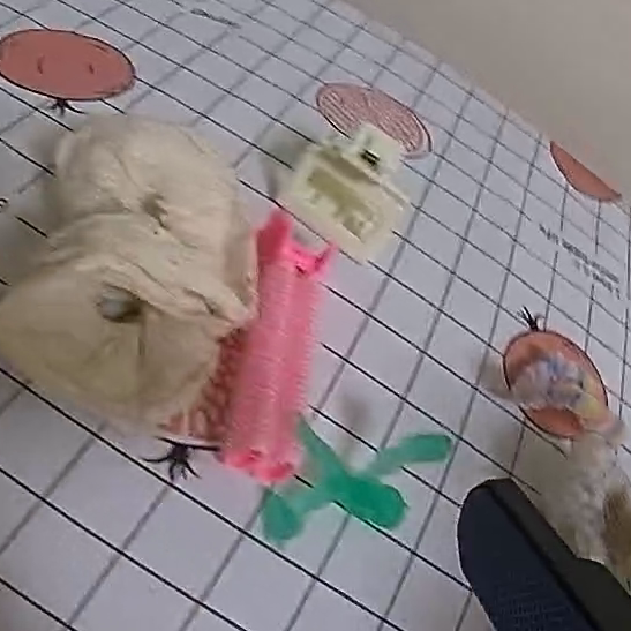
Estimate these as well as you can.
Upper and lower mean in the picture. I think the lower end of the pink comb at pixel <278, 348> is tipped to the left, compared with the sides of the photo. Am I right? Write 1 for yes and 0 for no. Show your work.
Ends: lower <253, 482>; upper <300, 213>
Result: 1
